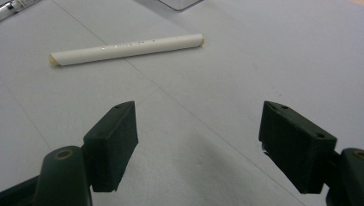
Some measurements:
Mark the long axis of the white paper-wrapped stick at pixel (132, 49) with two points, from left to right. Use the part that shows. (49, 60) and (203, 39)
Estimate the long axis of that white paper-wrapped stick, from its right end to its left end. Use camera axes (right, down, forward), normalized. [-0.97, 0.18, -0.16]
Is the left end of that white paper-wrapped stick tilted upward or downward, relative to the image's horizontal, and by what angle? Down by 8 degrees.
